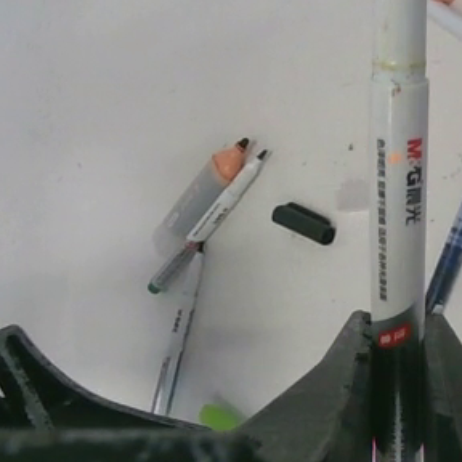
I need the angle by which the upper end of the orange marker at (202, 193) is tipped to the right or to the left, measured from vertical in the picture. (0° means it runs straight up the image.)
Right by 40°.

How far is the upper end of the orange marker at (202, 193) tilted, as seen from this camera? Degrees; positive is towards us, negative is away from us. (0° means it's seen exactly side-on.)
32

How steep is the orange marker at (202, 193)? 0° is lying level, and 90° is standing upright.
1°.

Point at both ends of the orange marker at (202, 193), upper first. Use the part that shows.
(247, 138) and (155, 249)

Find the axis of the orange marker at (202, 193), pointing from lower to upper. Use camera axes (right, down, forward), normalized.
[0.55, -0.64, -0.53]

